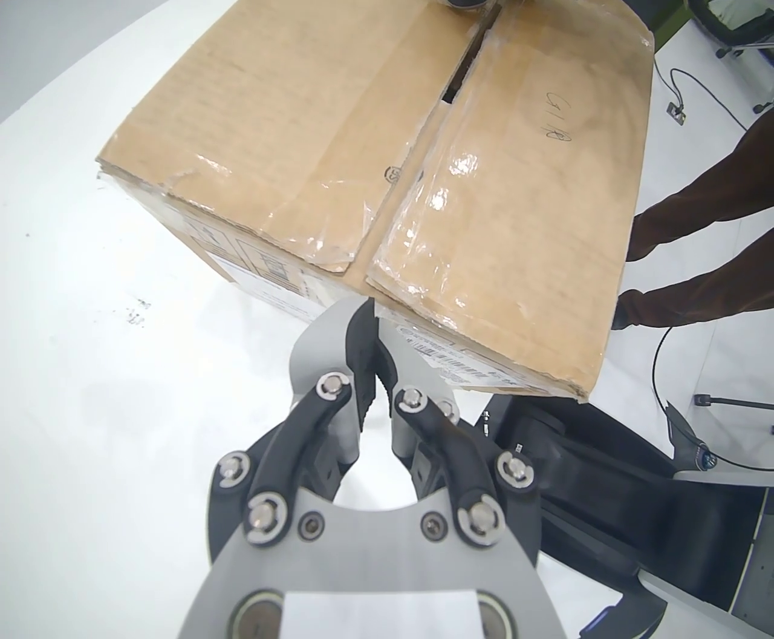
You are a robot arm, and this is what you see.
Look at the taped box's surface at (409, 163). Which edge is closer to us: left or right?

left

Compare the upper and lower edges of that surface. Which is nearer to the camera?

lower

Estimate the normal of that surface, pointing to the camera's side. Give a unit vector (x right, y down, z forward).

x=0.19, y=-0.14, z=-0.97

